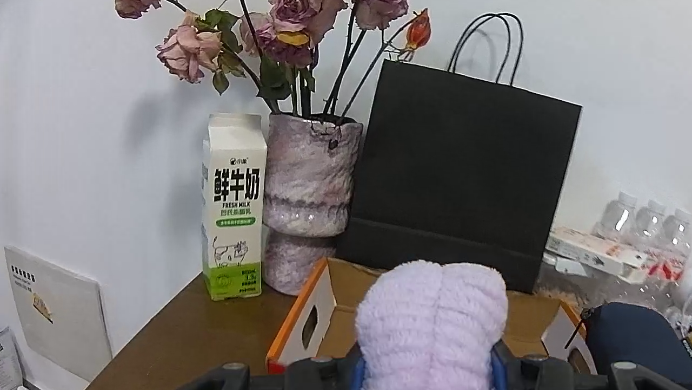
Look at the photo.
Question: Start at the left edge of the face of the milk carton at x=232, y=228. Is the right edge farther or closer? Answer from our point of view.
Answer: farther

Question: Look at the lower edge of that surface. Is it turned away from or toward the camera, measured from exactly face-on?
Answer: away

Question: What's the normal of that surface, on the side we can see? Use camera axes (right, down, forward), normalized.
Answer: x=0.44, y=0.27, z=-0.86

